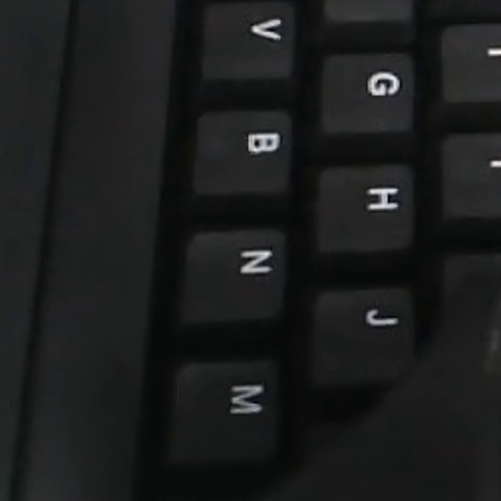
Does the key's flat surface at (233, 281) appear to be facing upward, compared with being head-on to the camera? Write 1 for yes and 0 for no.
1
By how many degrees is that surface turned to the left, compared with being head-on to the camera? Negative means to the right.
13
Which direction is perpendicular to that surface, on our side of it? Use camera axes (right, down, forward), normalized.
(-0.20, -0.19, -0.96)
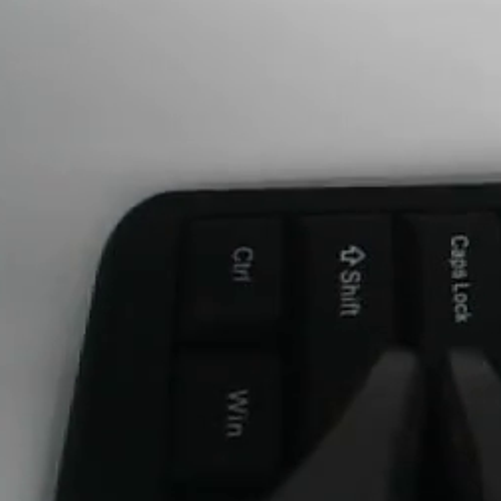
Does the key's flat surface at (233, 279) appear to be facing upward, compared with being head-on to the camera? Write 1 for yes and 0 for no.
1
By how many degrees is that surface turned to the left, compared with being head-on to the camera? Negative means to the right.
14
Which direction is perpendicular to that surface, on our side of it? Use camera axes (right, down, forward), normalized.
(-0.22, -0.37, -0.90)
